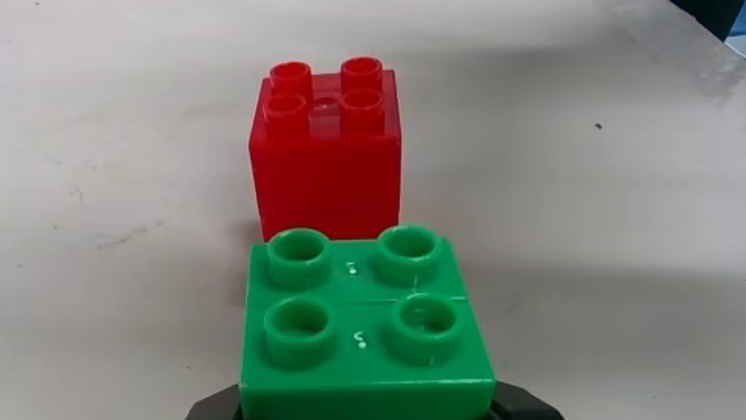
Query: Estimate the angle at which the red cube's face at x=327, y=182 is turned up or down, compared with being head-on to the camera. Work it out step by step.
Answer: Normal (right, down, forward): (0.05, 0.58, -0.81)
Result: down by 33°
